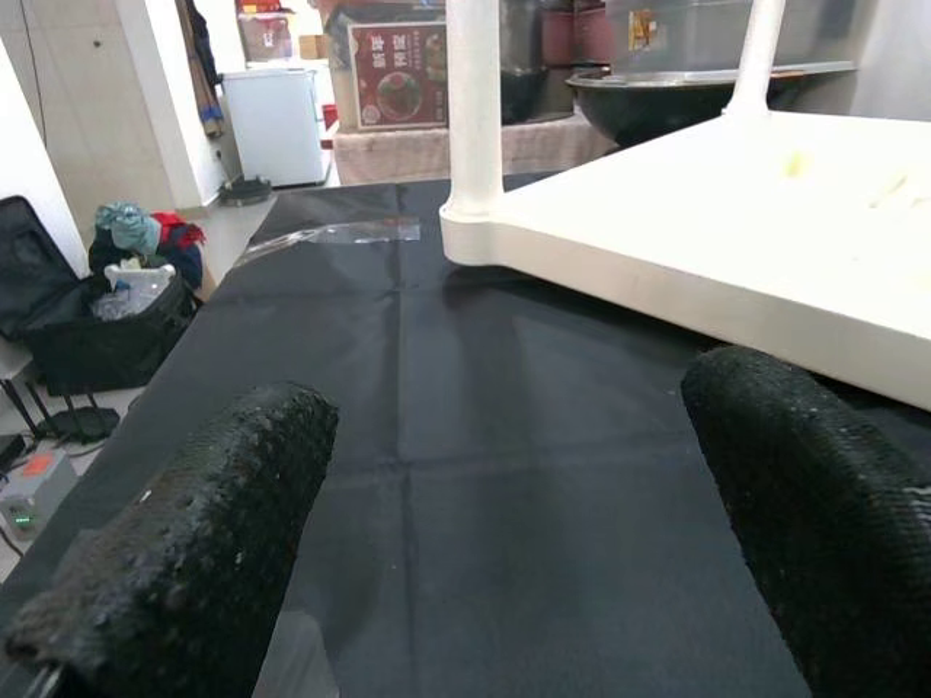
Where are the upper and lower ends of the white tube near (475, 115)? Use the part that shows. (472, 0) and (477, 217)
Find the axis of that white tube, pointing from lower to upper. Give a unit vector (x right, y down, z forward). [-0.03, -0.89, -0.45]
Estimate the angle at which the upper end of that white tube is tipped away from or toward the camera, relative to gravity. Away from the camera by 2 deg.
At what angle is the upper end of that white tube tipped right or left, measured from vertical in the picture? Left by 1 deg.
